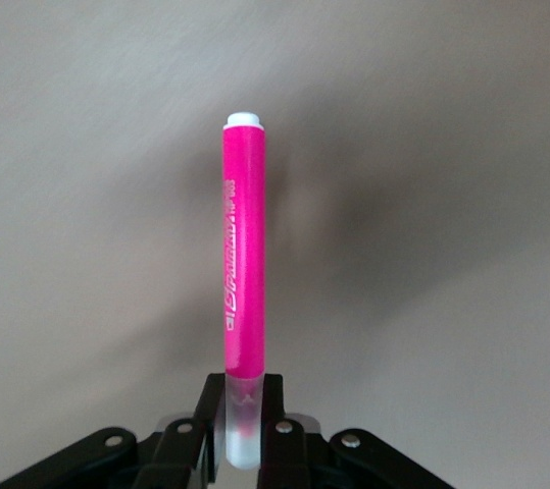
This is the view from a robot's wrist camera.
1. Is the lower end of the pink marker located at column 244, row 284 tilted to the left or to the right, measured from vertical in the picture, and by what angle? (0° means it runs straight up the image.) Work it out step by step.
Ends: lower column 243, row 468; upper column 245, row 112
Result: 0 degrees
